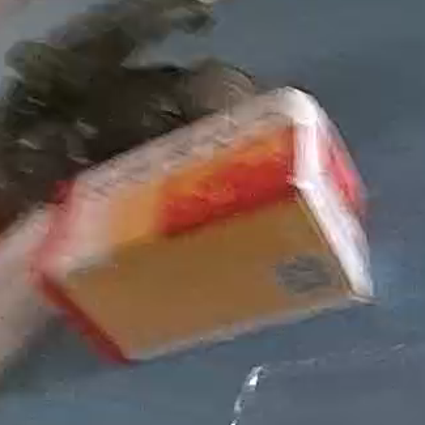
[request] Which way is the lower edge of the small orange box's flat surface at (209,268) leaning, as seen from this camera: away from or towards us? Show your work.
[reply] Normal (right, down, forward): [-0.08, 0.57, -0.82]
Result: away from us
